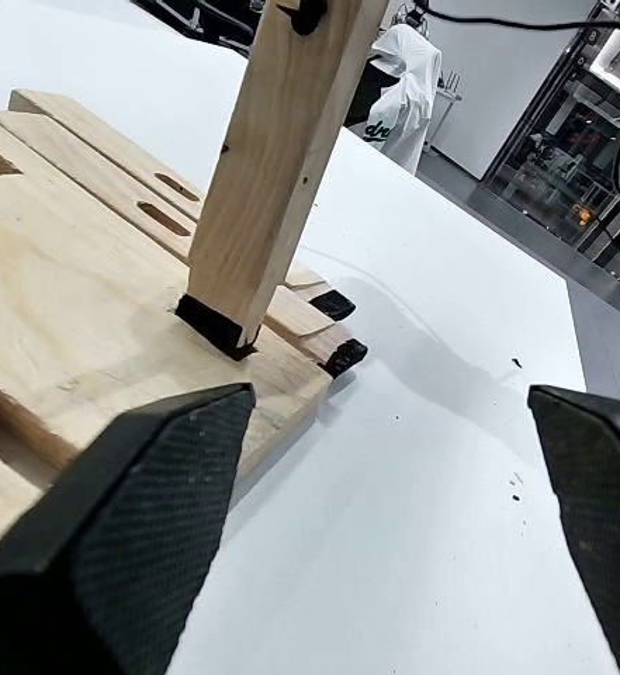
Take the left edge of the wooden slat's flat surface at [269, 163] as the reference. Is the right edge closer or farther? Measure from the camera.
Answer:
closer
